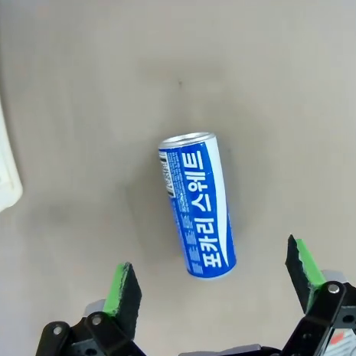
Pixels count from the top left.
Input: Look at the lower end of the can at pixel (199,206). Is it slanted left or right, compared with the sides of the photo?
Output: right
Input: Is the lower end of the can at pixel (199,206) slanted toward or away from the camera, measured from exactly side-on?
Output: away
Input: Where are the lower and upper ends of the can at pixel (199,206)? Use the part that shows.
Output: (213,278) and (186,134)
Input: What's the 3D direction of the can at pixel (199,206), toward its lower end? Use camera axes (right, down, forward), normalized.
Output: [0.19, 0.96, 0.22]
